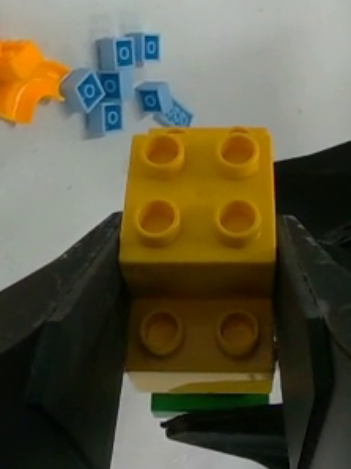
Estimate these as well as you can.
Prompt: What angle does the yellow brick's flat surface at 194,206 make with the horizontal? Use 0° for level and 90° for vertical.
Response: 67 degrees

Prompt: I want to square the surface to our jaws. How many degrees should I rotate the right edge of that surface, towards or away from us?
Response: turn it 2 degrees towards us

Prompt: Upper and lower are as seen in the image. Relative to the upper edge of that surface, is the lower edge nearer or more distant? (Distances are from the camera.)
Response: nearer

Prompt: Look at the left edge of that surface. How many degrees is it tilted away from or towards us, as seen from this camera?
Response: 2 degrees away from us

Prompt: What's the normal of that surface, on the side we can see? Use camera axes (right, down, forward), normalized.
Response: [-0.06, -0.44, -0.90]

